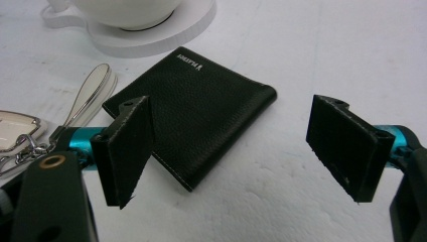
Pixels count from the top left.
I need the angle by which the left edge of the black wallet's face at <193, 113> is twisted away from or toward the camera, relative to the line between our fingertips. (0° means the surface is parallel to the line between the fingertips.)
8 degrees away.
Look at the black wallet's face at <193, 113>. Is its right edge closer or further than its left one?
Closer.
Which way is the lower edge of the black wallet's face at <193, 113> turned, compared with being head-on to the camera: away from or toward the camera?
Toward.
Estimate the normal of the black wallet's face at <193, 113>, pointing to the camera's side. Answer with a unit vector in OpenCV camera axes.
(-0.13, -0.57, -0.81)
